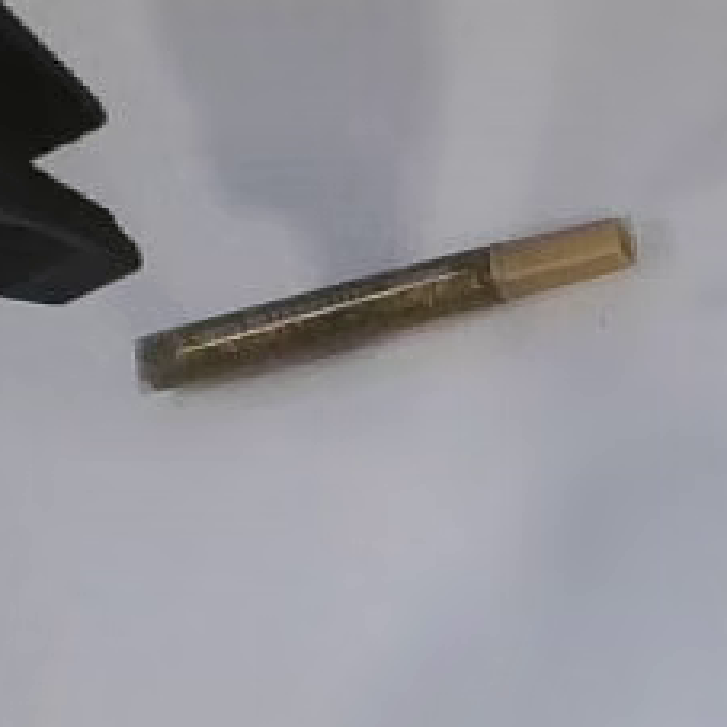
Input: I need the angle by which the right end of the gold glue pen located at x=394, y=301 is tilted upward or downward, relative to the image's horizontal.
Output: 15 degrees upward.
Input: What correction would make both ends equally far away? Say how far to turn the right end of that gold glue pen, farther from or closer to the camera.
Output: Turn it 24 degrees farther from the camera.
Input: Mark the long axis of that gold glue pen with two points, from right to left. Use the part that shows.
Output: x=632, y=236 and x=138, y=370
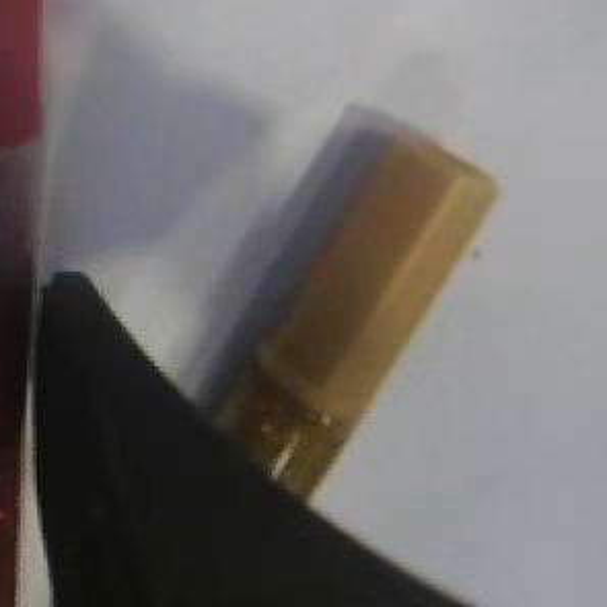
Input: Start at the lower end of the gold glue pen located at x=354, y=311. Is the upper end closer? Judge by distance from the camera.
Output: Yep.
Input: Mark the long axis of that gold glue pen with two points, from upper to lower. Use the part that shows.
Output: x=454, y=155 and x=256, y=466
